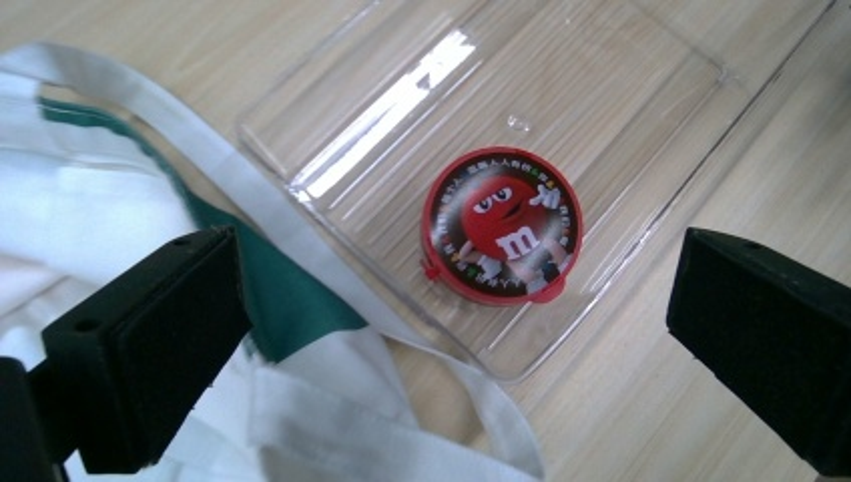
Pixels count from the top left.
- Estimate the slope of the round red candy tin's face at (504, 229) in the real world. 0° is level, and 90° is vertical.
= 7°.
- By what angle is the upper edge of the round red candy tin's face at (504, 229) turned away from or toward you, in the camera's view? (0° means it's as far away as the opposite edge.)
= Away from me by 20°.
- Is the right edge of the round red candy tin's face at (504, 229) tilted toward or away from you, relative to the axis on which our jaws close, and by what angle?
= Toward me by 1°.
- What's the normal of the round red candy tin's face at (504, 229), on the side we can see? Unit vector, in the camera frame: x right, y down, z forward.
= x=-0.02, y=-0.31, z=-0.95
